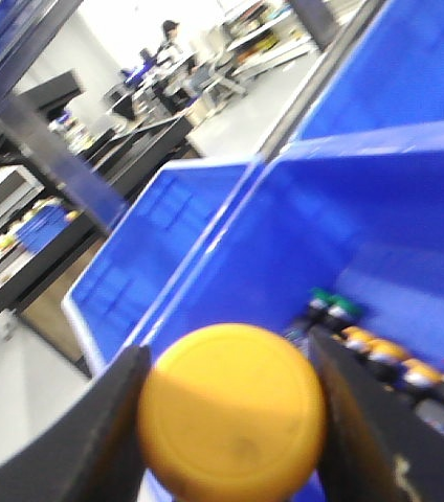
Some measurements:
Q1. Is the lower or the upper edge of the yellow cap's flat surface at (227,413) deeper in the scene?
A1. The upper edge

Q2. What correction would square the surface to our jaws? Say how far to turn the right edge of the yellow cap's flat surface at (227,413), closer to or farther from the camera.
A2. Turn it 2 degrees closer to the camera

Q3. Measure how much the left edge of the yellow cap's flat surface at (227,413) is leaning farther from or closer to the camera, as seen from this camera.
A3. 1 degree closer to the camera

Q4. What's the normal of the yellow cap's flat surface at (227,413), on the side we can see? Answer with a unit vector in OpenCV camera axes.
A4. x=0.01, y=-0.57, z=-0.82

